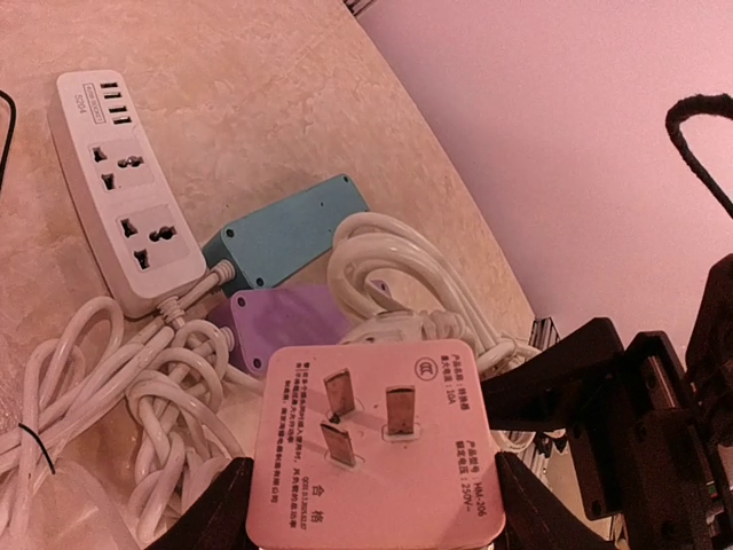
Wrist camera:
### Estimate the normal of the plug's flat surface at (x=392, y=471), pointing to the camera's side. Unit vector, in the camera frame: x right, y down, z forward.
[-0.05, -0.74, -0.67]

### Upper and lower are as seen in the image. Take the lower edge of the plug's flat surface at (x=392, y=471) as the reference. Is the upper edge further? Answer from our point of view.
Yes.

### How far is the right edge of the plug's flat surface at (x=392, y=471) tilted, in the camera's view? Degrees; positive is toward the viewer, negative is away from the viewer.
0

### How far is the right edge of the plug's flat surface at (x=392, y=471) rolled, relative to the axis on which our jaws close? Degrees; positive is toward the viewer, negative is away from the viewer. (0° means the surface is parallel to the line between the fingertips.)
2

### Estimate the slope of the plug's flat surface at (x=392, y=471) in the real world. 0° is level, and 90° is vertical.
52 deg.

